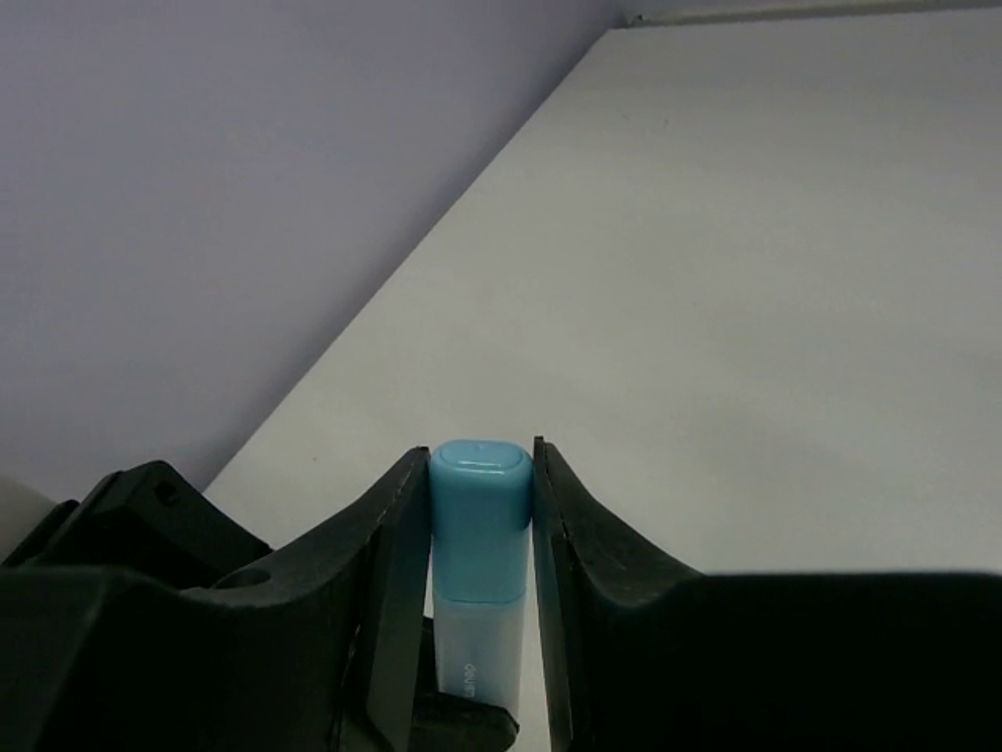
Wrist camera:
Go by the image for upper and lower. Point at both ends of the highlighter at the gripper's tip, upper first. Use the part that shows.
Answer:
x=481, y=441 and x=477, y=717
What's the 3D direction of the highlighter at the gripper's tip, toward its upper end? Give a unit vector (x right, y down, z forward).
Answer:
[0.03, -0.85, -0.52]
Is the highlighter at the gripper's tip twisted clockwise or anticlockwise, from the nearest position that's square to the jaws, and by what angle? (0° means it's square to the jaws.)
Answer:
3° clockwise
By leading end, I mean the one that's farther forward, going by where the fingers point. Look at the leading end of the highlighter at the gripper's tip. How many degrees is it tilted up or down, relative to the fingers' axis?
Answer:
72° up
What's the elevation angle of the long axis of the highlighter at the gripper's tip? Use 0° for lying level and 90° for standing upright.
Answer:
53°
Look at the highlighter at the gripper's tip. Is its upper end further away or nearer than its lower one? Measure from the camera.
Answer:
Nearer
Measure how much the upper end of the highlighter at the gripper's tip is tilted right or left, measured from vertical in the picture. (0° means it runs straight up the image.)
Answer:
1° right
